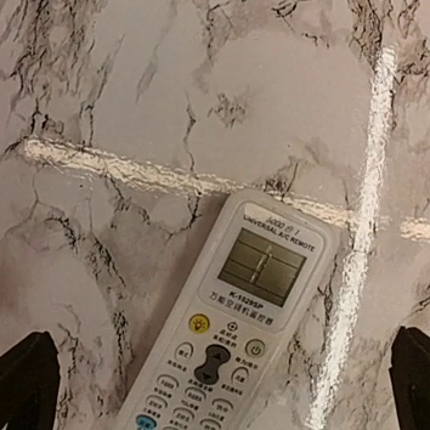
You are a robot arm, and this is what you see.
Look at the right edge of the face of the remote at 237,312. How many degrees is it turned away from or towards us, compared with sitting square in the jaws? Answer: 0°.
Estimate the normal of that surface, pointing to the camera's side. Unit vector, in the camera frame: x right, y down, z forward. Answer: [-0.03, 0.00, -1.00]
